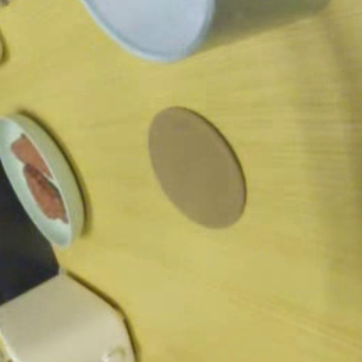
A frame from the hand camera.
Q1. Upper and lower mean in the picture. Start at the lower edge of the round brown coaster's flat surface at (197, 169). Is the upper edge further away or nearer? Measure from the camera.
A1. nearer

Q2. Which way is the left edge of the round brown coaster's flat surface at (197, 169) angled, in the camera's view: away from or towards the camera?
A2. away

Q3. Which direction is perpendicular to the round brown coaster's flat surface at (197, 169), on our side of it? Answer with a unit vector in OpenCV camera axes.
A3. (-0.75, 0.38, -0.54)

